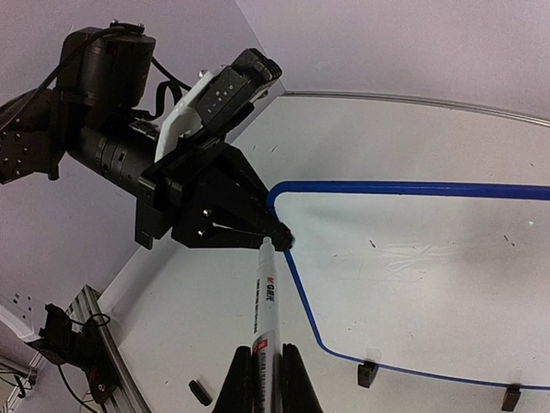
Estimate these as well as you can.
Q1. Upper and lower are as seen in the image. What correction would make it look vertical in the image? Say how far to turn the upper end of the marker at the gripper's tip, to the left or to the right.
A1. turn it to the left by 1°

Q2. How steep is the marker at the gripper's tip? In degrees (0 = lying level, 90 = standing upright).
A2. 22°

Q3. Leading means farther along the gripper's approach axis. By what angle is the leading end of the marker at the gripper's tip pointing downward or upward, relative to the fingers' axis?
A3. downward by 5°

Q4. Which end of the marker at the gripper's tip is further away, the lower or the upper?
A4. the upper end

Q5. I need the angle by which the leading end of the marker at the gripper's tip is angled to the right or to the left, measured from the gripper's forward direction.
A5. 0°

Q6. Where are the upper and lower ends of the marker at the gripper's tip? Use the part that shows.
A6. column 267, row 237 and column 266, row 412

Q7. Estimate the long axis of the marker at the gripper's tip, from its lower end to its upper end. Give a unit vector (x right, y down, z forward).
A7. [-0.02, -0.36, 0.93]

